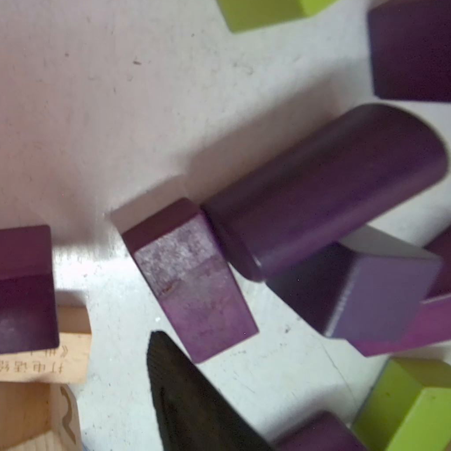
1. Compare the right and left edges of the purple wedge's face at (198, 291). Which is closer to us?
The left edge.
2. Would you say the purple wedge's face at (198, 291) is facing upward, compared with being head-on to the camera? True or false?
False.
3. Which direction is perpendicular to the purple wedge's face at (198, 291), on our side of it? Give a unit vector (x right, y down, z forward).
(0.49, 0.41, -0.77)
